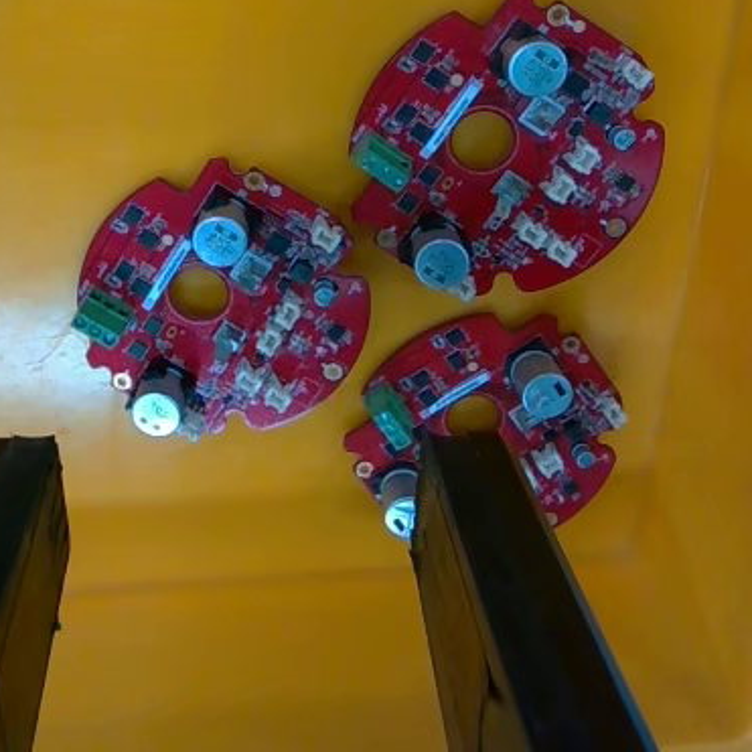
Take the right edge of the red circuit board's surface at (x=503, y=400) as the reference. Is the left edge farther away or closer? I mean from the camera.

Closer.

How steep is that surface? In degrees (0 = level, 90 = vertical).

9 deg.

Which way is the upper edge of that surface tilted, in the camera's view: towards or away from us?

Towards.

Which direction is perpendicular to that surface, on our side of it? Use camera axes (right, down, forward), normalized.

x=0.10, y=0.52, z=-0.85

